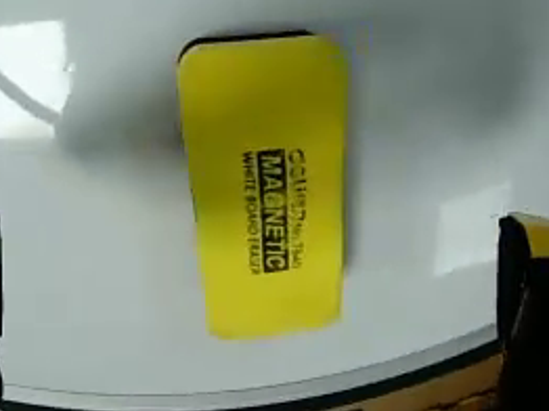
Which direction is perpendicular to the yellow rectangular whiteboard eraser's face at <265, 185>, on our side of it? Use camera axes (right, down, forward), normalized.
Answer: [0.15, 0.42, -0.89]
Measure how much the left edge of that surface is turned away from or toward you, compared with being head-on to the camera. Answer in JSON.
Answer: {"direction": "toward", "degrees": 8}
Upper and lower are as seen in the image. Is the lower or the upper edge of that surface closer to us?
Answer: The upper edge
